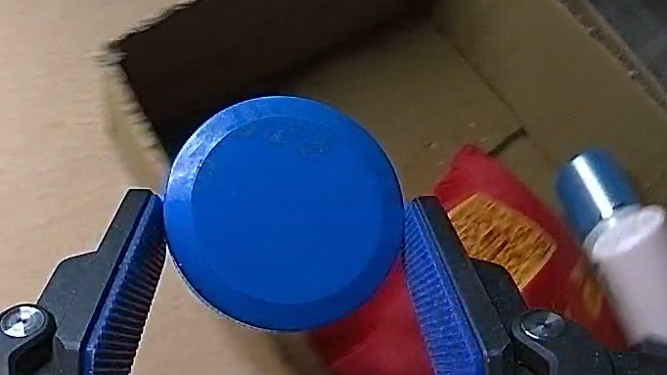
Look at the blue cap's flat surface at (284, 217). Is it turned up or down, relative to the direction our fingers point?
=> Up.
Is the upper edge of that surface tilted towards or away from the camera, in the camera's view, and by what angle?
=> Away by 8°.
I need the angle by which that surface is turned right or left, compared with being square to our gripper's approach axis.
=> Right by 6°.
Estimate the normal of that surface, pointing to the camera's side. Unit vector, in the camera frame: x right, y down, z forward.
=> (0.18, -0.19, -0.96)
